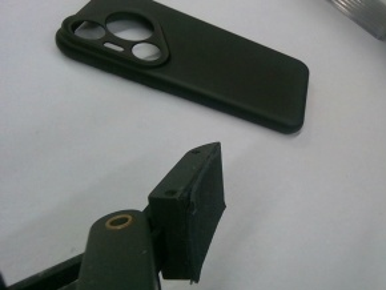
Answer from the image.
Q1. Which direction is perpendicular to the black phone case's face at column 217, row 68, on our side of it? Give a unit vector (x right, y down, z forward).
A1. [0.12, -0.55, -0.83]

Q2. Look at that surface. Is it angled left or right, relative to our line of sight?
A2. right

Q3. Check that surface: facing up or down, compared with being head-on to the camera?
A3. up

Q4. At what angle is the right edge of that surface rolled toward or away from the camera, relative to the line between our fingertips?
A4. 21° away

